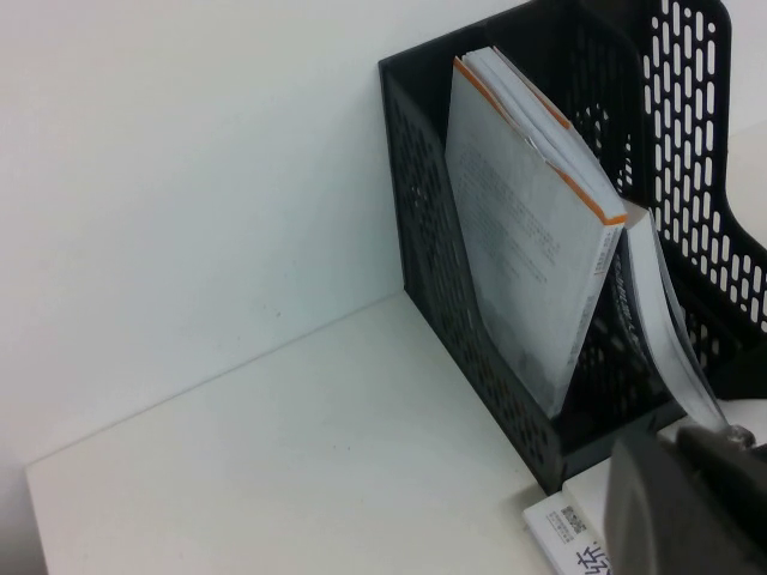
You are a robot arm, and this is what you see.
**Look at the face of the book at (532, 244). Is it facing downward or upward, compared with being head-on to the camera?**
Downward

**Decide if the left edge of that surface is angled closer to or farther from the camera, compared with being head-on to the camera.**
Farther from the camera

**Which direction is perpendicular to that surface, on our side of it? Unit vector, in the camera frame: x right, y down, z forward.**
(-0.90, 0.35, -0.26)

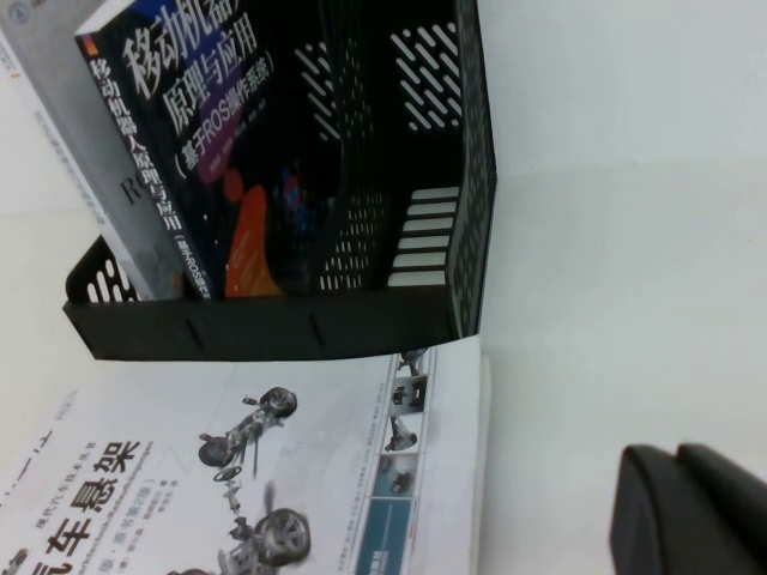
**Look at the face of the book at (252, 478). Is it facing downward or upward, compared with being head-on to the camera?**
Upward

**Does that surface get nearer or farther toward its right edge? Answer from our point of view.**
Nearer

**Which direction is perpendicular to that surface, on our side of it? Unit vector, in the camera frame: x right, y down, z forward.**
(-0.20, -0.76, -0.61)

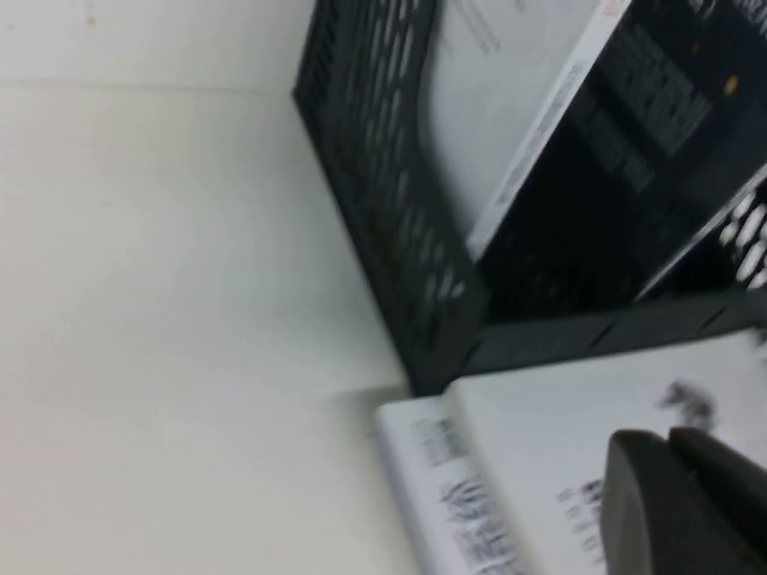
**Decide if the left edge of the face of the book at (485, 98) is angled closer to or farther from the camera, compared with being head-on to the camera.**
Farther from the camera

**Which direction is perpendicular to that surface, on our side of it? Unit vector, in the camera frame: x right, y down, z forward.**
(-0.89, 0.15, -0.43)

